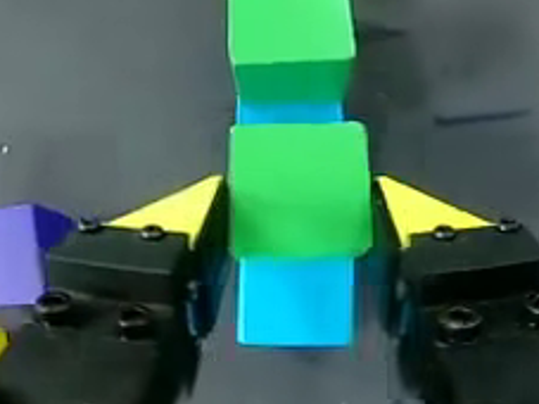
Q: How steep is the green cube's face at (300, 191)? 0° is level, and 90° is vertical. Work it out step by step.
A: Normal (right, down, forward): [-0.05, -0.17, -0.98]
Up: [-0.07, -0.15, -0.99]
Result: 2°
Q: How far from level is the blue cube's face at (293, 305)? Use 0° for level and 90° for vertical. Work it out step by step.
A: Normal (right, down, forward): [-0.07, -0.13, -0.99]
Up: [-0.07, -0.15, -0.99]
Result: 1°
